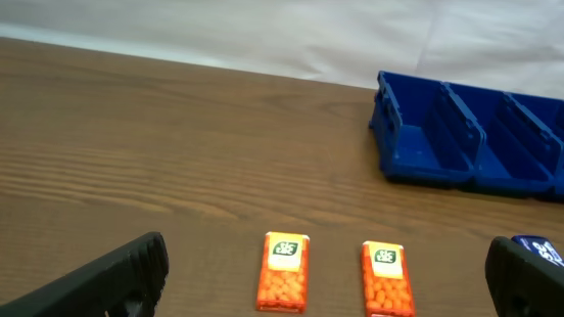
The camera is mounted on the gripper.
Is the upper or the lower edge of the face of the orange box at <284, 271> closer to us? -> lower
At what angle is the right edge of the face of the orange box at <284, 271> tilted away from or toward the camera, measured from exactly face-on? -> 3° away
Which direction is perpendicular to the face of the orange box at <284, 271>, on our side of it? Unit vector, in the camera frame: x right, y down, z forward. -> (0.04, -0.75, -0.66)
